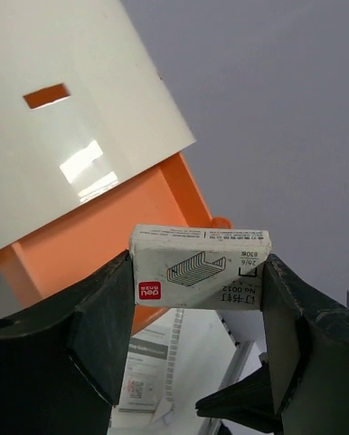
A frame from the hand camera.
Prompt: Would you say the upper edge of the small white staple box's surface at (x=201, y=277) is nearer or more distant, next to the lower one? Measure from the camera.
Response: nearer

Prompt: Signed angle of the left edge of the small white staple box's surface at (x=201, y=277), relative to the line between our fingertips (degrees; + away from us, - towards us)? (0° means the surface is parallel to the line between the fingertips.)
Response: 2

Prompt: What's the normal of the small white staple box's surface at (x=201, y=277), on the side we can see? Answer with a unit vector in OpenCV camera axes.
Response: (-0.14, 0.37, -0.92)

